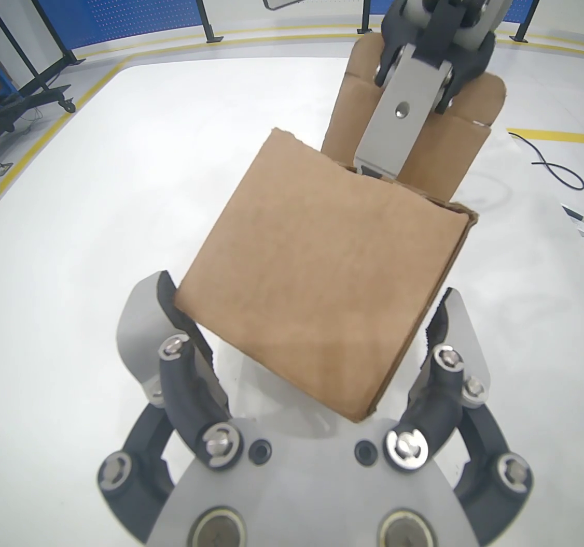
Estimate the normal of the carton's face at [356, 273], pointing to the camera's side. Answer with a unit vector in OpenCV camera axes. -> x=-0.15, y=-0.09, z=-0.98
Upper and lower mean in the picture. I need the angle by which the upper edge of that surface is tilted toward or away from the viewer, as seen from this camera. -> away from the viewer by 5°
